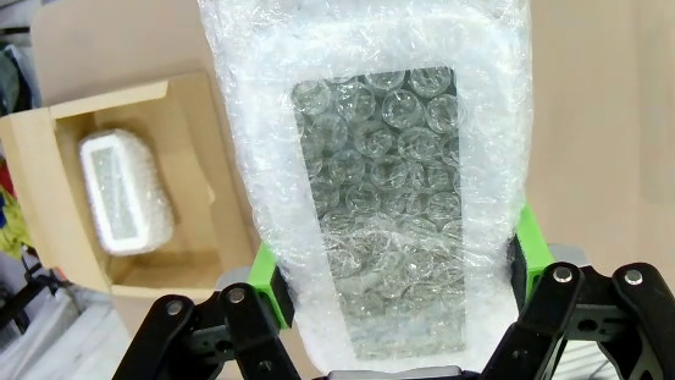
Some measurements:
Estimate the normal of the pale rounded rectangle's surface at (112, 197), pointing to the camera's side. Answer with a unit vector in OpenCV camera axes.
(0.02, 0.19, -0.98)
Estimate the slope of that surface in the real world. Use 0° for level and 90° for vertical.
14°.
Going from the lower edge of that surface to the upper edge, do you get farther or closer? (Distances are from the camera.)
Closer.
